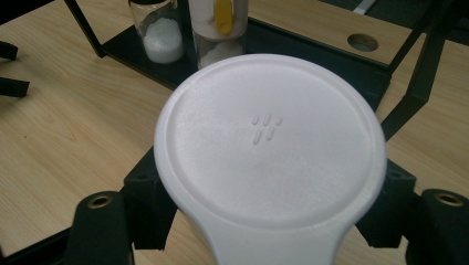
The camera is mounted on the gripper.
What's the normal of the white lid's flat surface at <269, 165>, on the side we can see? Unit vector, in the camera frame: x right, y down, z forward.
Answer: x=-0.02, y=-0.52, z=-0.85
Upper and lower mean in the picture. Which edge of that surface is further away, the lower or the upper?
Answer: Upper
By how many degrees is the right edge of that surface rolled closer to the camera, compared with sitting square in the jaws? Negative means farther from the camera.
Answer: 2
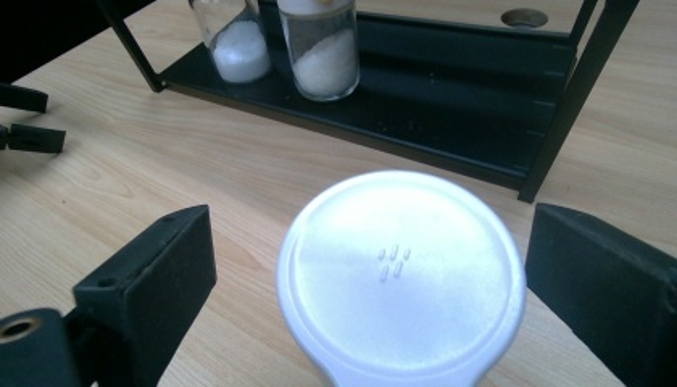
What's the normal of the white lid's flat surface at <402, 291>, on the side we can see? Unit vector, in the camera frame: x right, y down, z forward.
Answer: x=-0.12, y=-0.56, z=-0.82
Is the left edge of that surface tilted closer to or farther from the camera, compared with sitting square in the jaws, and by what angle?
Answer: 8 degrees farther
